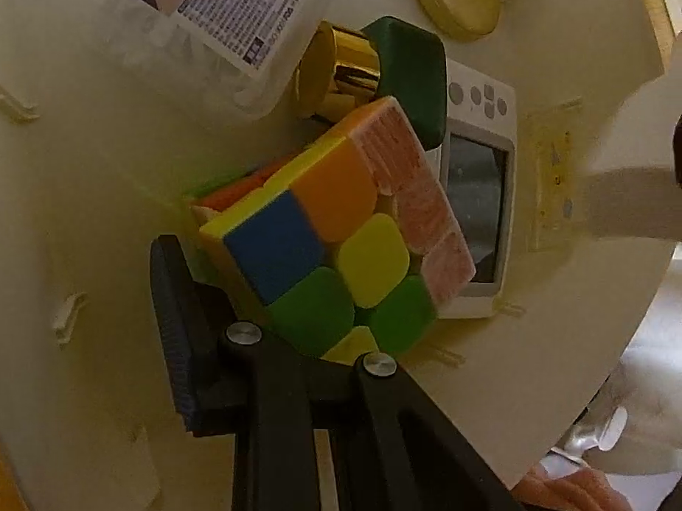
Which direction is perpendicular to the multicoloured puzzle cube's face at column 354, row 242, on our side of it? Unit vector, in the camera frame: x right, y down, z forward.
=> [0.51, 0.11, -0.85]
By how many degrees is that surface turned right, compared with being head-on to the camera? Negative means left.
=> 33
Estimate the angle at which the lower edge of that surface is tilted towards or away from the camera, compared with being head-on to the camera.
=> Away by 6 degrees.
